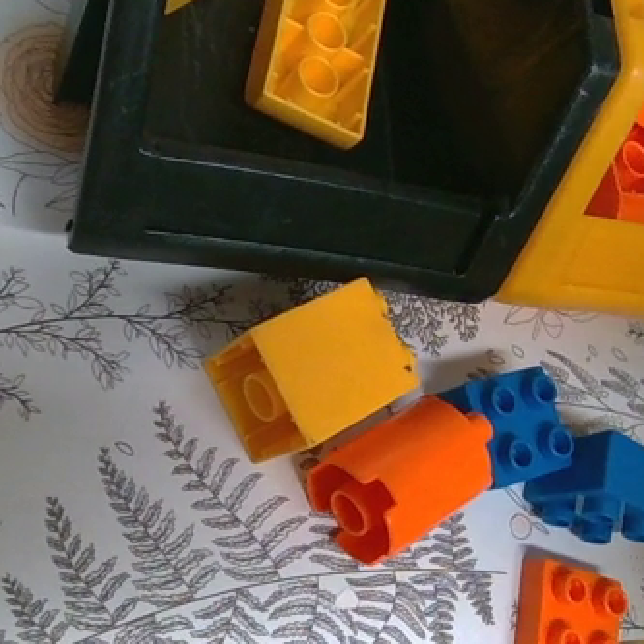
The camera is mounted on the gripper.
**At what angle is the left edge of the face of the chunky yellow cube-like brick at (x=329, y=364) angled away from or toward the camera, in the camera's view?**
toward by 31 degrees

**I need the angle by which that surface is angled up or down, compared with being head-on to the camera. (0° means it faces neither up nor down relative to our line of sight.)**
up by 17 degrees

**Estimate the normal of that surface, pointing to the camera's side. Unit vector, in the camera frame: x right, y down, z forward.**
[0.50, -0.30, -0.81]

